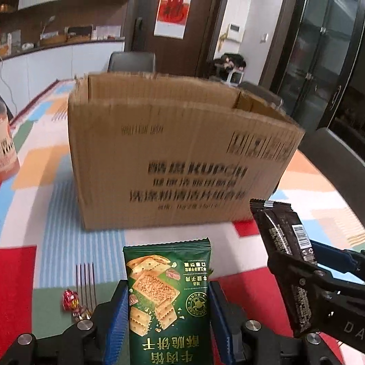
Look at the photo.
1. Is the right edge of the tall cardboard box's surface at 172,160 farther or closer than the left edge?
farther
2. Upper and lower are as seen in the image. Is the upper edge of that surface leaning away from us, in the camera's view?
no
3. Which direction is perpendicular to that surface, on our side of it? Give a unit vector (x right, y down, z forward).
x=0.25, y=0.64, z=-0.73
